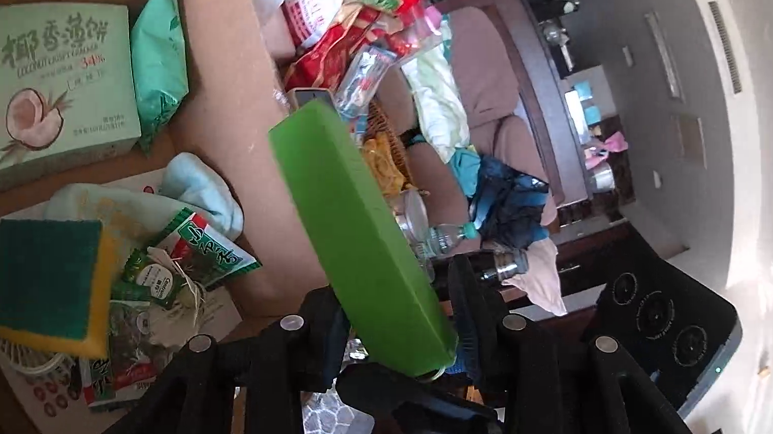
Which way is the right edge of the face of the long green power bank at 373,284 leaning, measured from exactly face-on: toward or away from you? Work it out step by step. Normal (right, down, forward): [-0.16, 0.09, -0.98]
Result: toward me
